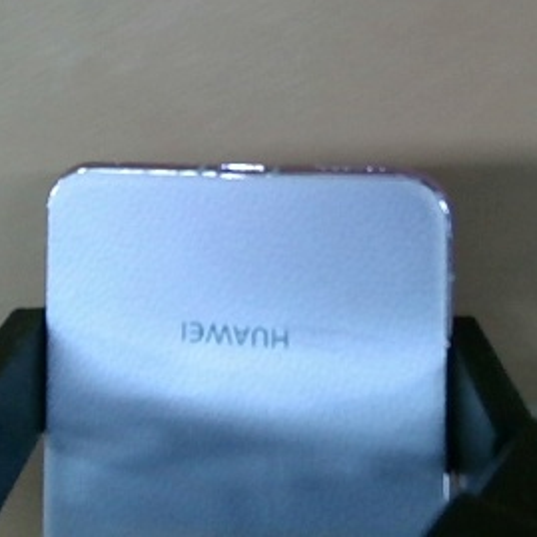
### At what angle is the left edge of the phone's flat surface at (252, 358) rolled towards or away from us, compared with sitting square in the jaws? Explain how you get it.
Normal (right, down, forward): (-0.17, 0.19, -0.97)
Line between the fingertips: (1.00, -0.01, -0.04)
Result: away from us by 8 degrees

